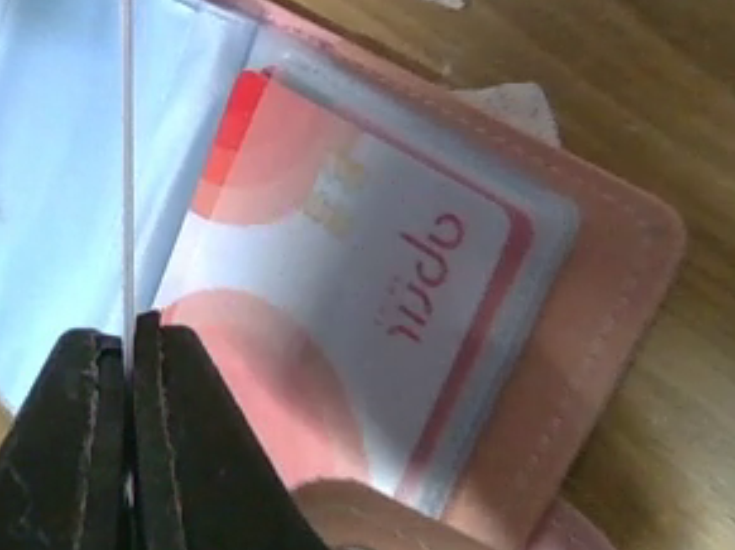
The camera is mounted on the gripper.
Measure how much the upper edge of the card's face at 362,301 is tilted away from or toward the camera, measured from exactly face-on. Toward the camera by 2 degrees.
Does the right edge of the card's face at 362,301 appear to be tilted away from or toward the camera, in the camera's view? Toward the camera.
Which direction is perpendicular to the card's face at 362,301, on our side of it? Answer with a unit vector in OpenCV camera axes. x=-0.56, y=0.01, z=-0.83
